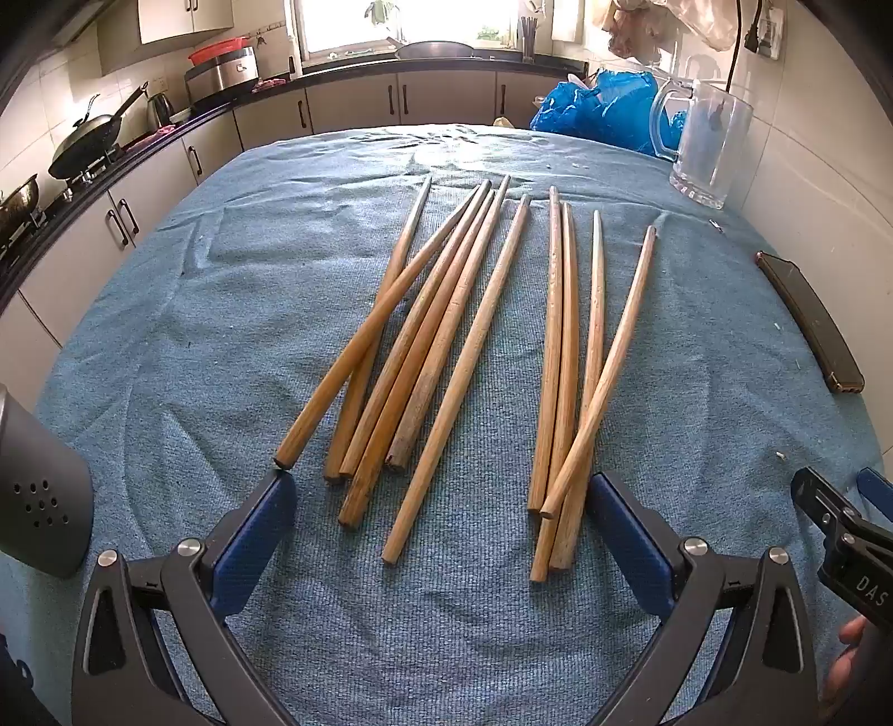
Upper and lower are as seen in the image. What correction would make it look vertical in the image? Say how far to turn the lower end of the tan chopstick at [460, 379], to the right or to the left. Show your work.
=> Ends: lower [387, 562]; upper [529, 195]
Result: turn it 21° right
